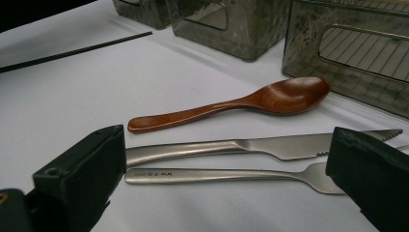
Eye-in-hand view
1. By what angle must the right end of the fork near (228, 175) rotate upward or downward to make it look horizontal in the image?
0°
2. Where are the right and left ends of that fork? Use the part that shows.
(342, 175) and (125, 175)
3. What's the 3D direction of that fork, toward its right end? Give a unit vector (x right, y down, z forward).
x=0.99, y=-0.04, z=-0.15
